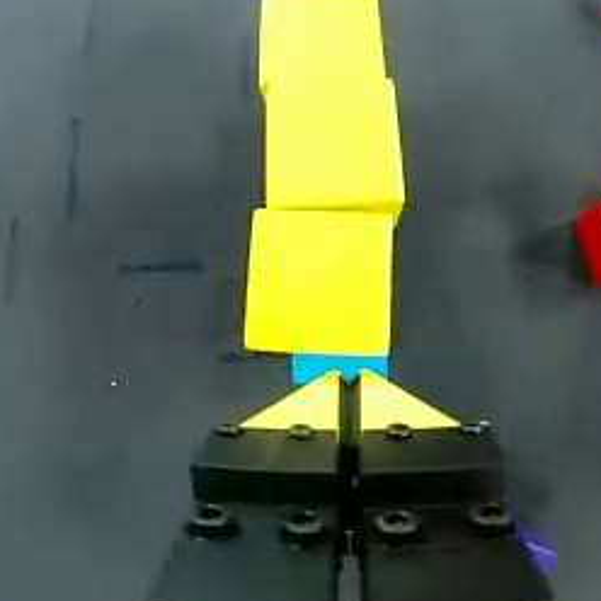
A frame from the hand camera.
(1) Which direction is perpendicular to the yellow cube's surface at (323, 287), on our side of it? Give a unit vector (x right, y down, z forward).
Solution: [-0.09, -0.06, -0.99]
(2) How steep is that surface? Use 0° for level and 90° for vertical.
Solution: 1 degree
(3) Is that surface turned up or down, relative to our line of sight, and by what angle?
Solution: Up by 5 degrees
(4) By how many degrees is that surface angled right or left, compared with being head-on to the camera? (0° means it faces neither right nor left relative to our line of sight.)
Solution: Left by 3 degrees
